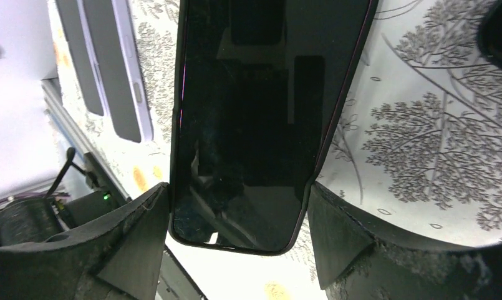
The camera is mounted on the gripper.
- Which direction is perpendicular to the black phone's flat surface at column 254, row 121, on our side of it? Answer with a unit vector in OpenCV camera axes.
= (0.00, 0.34, -0.94)
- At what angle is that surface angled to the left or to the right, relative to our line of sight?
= 0 degrees
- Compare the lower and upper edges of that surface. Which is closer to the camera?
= upper
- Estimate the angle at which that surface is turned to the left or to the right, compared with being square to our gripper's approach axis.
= left by 2 degrees
